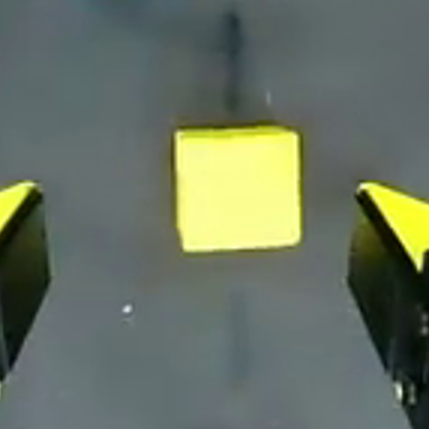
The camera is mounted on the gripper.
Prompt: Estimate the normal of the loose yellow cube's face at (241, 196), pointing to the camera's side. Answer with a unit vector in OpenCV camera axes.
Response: [0.05, 0.19, -0.98]

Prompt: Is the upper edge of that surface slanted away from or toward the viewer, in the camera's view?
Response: toward

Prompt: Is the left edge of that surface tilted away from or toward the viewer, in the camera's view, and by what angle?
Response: toward by 5 degrees

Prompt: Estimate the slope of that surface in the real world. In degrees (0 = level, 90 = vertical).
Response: 2 degrees

